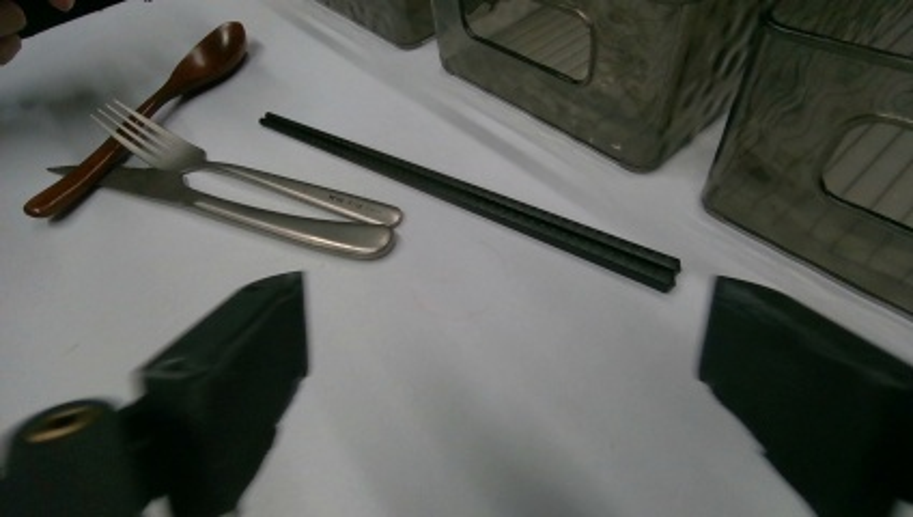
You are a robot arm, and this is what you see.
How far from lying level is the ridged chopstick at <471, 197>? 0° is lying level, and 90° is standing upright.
1 degree
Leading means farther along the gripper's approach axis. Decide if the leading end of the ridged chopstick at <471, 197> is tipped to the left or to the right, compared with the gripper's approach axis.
to the left
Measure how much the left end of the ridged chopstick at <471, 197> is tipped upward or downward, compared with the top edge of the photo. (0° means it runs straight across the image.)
21 degrees upward
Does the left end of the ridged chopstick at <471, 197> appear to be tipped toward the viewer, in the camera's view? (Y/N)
N
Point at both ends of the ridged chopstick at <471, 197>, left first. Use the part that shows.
<262, 116> and <677, 277>
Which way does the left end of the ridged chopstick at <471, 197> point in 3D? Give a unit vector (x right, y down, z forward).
[-0.80, -0.38, 0.46]
